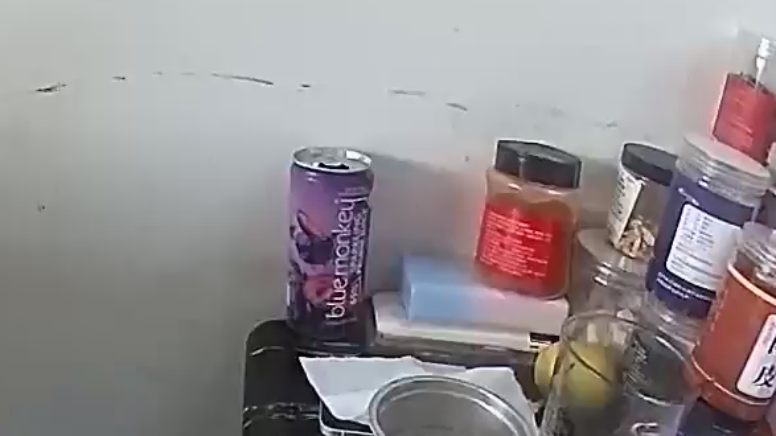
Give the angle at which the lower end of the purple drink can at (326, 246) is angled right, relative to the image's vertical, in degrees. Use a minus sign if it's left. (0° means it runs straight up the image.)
0
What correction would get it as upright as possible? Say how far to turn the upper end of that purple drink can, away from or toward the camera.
Turn it 1° toward the camera.
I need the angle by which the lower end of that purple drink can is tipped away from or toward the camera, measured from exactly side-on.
24° away.
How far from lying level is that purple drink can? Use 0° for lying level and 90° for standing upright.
87°.
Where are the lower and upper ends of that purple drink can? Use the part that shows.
(325, 345) and (326, 148)
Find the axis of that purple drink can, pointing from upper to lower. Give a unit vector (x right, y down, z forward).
[-0.07, 0.93, 0.37]
